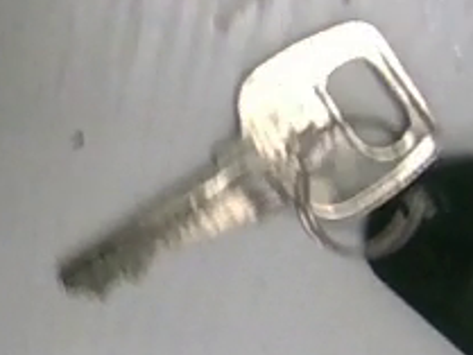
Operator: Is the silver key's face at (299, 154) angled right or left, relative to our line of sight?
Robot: Right.
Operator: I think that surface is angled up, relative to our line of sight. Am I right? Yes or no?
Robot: No.
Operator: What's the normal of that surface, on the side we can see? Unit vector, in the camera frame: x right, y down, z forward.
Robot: [0.22, 0.30, -0.93]
